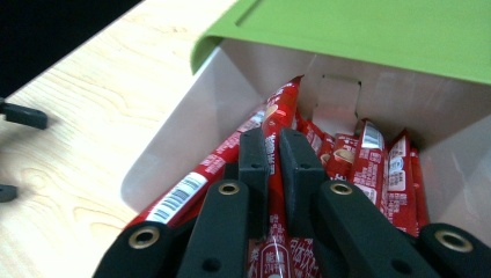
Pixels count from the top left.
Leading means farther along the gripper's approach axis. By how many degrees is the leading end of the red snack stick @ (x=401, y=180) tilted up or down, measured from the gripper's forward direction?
up by 19 degrees

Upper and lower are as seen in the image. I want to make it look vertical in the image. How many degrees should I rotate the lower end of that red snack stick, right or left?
turn it left by 2 degrees

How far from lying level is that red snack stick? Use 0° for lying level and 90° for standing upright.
19 degrees

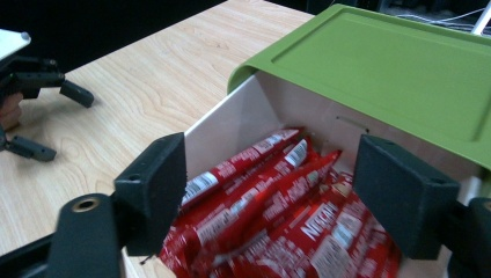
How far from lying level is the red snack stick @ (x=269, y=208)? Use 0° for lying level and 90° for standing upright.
23 degrees

